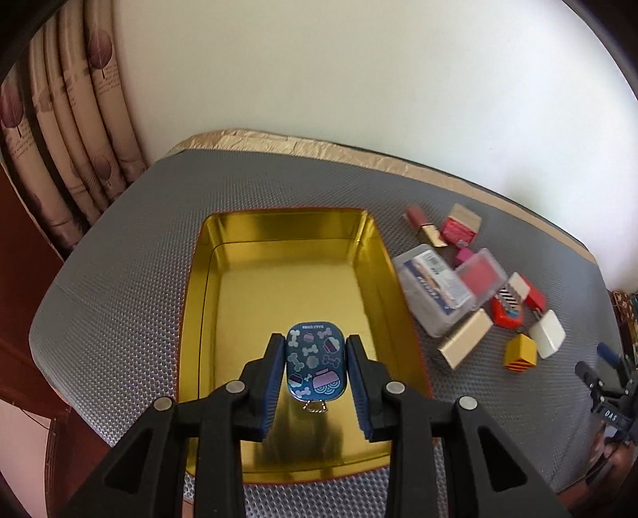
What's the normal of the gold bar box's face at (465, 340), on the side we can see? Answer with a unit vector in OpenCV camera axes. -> x=0.15, y=-0.50, z=-0.85
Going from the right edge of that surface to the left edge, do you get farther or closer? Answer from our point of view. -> Closer
